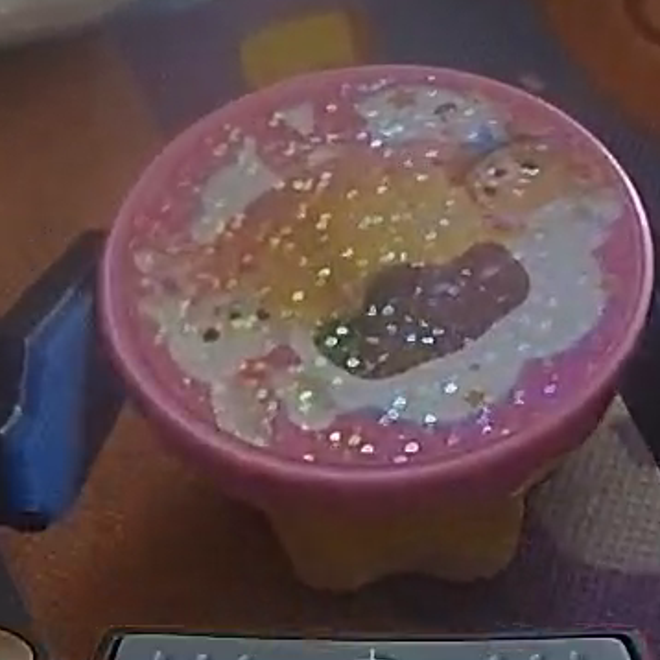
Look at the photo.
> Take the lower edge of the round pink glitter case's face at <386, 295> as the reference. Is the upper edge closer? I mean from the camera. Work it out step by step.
Normal (right, down, forward): x=-0.09, y=-0.55, z=-0.83
Result: Nope
